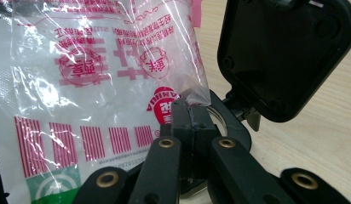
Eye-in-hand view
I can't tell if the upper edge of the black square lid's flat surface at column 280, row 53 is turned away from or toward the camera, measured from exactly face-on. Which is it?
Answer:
Toward.
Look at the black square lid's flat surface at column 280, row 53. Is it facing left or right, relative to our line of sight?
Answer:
Left.
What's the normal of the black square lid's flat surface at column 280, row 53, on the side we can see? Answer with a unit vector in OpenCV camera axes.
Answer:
[-0.91, 0.32, -0.28]
